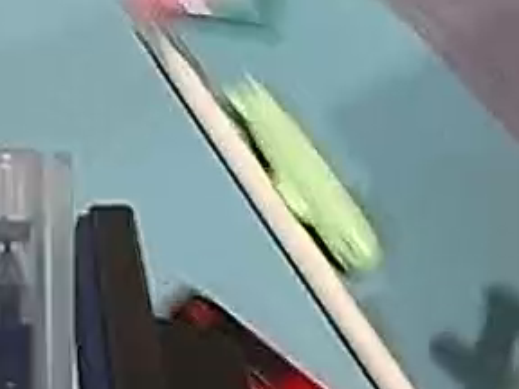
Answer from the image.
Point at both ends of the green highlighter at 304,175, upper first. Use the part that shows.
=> 237,77 and 369,273
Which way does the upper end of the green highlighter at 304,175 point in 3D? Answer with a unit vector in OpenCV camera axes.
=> x=-0.48, y=-0.75, z=0.46
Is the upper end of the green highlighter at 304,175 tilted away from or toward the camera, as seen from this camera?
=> away
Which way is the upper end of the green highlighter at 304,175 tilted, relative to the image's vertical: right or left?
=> left
